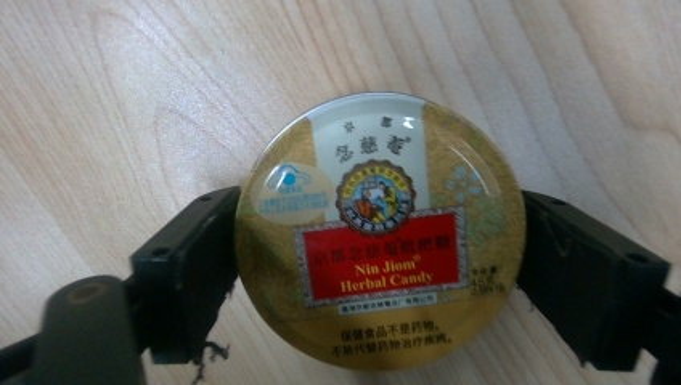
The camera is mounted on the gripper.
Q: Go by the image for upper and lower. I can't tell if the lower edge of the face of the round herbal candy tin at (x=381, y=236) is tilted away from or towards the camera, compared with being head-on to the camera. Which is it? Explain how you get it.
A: Normal (right, down, forward): (0.01, 0.23, -0.97)
Result: Away.
